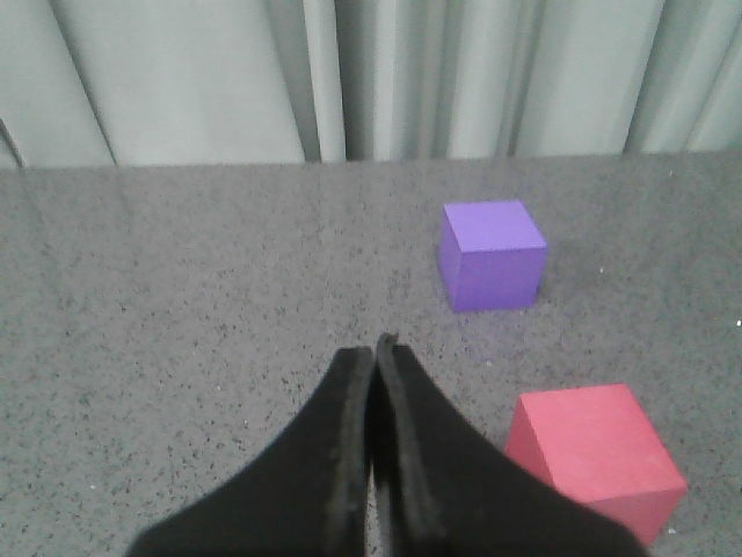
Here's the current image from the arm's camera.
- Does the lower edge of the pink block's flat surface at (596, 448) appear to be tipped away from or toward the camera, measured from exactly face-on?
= Toward
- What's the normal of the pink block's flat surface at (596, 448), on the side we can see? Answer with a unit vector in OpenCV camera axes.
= [0.00, -0.77, -0.64]
